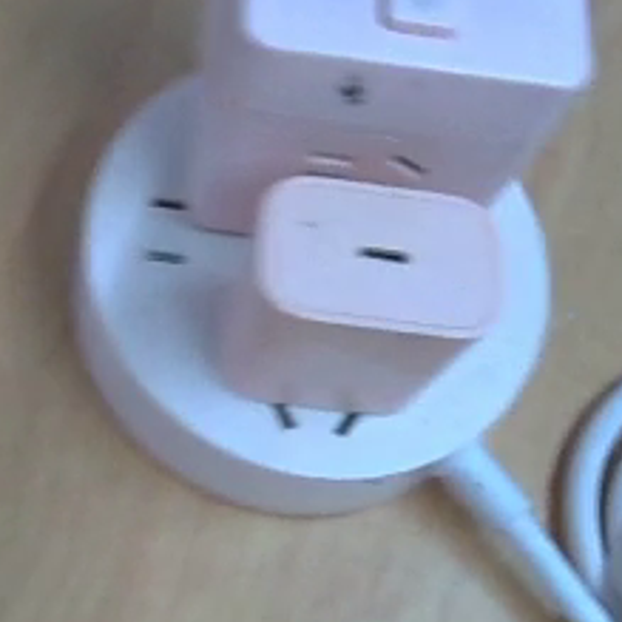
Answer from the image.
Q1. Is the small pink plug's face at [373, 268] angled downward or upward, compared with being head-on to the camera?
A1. Up

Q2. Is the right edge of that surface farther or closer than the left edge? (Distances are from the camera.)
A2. Farther

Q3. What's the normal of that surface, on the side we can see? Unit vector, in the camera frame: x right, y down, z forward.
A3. x=0.26, y=-0.39, z=-0.88

